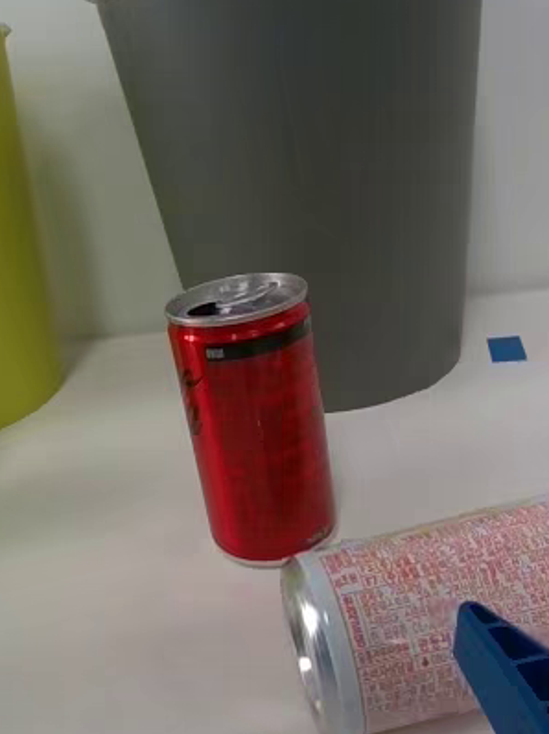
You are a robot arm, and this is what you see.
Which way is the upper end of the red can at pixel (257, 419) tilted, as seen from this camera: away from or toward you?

toward

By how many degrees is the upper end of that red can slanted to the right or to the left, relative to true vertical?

0°

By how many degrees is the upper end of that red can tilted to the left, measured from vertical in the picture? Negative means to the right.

10

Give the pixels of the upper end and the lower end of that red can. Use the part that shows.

(233, 276) and (281, 563)

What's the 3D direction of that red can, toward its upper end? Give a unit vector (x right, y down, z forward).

(-0.14, -0.92, -0.36)

